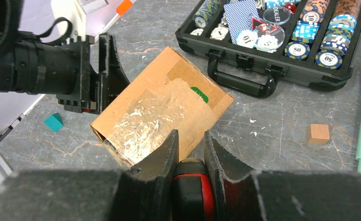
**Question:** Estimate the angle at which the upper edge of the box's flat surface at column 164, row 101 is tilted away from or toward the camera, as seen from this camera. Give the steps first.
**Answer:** Normal (right, down, forward): x=0.08, y=-0.22, z=-0.97
Result: Away by 15 degrees.

